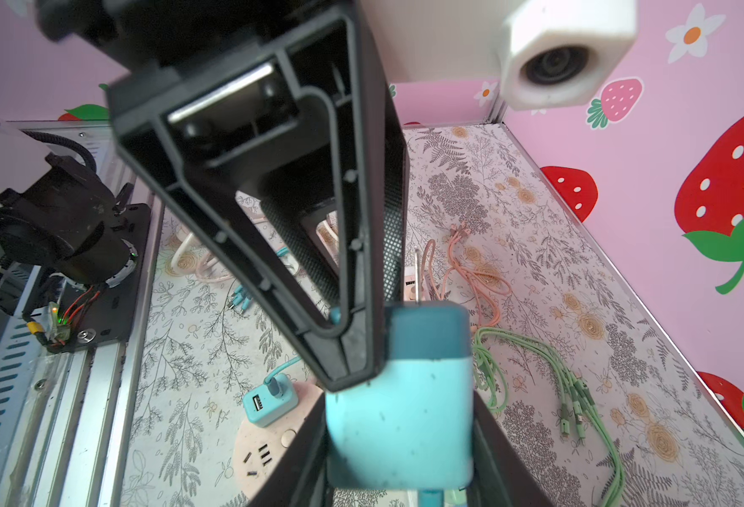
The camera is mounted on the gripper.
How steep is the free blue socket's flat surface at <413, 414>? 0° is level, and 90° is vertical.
31 degrees
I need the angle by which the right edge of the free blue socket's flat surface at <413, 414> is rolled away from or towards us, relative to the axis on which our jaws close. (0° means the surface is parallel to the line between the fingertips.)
1 degree towards
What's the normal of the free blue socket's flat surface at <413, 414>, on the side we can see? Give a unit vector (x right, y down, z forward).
(-0.12, -0.09, -0.99)
